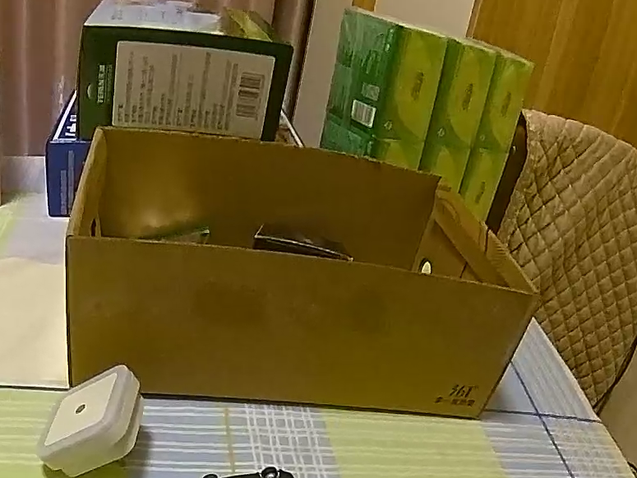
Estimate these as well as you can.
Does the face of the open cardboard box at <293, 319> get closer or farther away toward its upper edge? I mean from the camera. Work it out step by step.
Normal (right, down, forward): (0.20, 0.49, -0.85)
Result: Closer.

